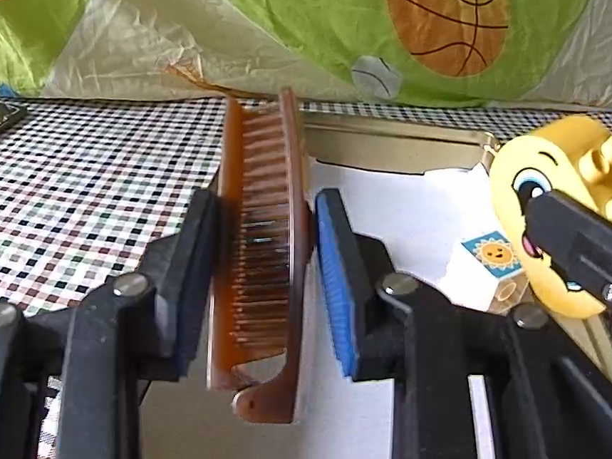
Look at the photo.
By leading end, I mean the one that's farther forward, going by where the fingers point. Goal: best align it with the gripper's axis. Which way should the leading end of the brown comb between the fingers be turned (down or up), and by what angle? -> turn it 38° down
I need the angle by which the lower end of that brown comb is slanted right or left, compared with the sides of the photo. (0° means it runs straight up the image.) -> 2° left
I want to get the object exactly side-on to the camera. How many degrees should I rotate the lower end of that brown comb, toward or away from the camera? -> turn it 17° away from the camera
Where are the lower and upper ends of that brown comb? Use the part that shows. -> 254,422 and 265,89
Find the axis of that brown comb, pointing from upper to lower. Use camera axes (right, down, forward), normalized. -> x=0.02, y=0.95, z=-0.32
